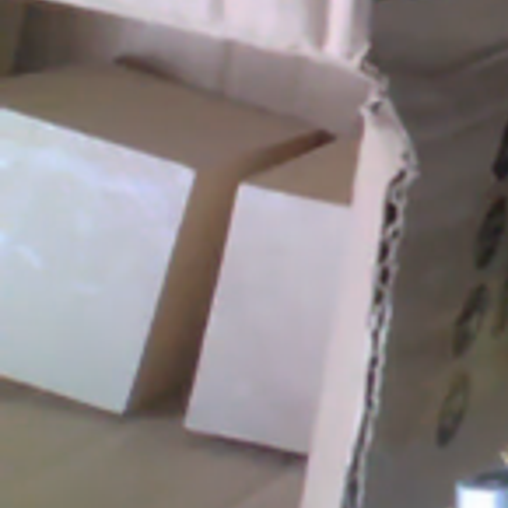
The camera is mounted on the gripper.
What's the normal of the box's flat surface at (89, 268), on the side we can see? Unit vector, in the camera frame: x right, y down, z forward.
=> x=-0.44, y=0.20, z=-0.87
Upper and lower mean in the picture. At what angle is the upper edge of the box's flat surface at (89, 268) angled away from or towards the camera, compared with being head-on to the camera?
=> 14° towards.
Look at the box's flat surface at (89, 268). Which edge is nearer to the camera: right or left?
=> Right.
